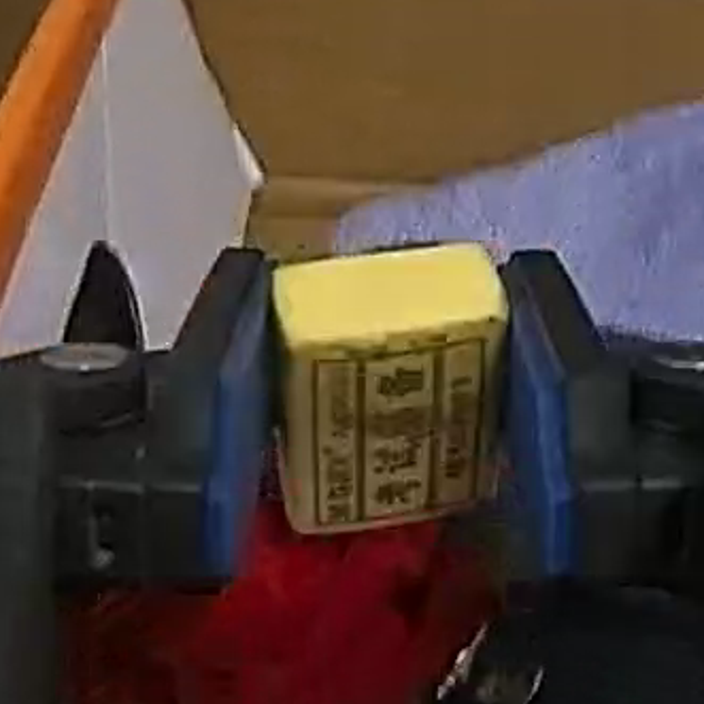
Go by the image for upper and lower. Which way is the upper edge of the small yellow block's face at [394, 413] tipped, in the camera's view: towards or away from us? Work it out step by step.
Normal (right, down, forward): x=0.10, y=0.59, z=-0.80
Result: towards us
